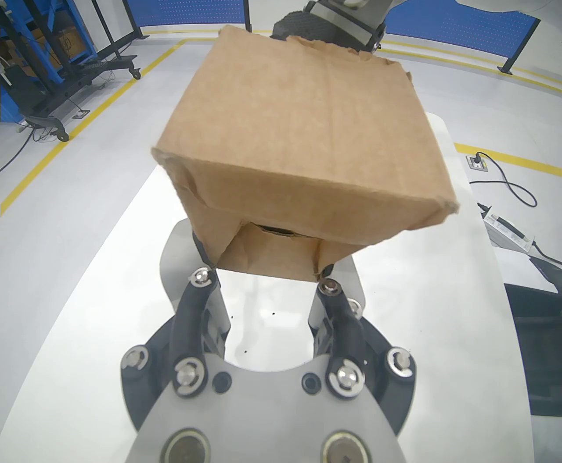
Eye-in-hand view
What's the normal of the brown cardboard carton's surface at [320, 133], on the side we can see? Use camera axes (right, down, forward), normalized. x=0.14, y=-0.47, z=-0.87
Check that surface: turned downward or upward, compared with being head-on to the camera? Upward
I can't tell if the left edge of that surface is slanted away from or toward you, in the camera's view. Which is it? Toward me
